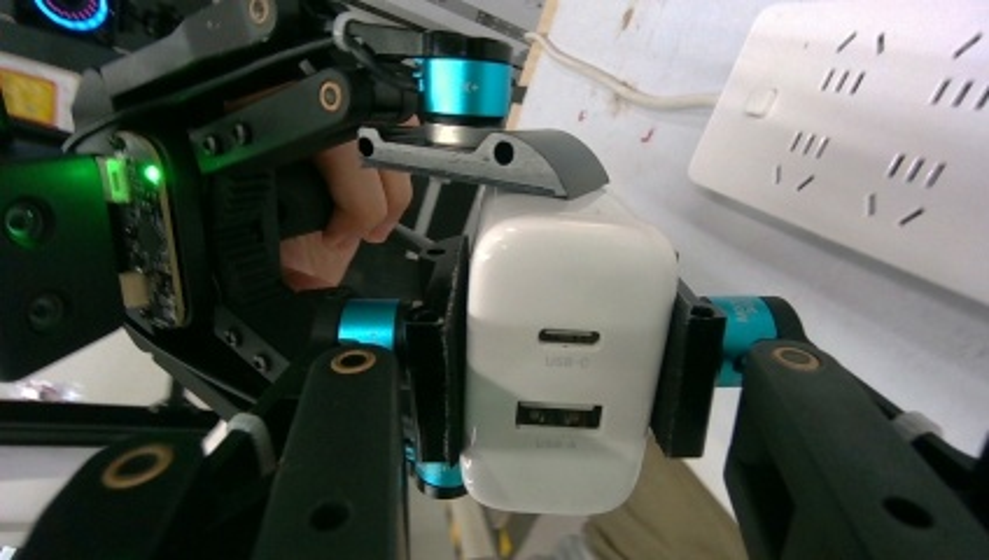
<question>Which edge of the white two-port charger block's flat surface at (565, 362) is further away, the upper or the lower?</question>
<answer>the lower edge</answer>
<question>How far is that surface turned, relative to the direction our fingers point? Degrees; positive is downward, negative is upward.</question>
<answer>-2</answer>
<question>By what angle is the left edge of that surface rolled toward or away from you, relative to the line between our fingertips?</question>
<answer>away from me by 1°</answer>
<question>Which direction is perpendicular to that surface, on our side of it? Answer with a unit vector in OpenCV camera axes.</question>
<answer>x=-0.01, y=0.28, z=-0.96</answer>
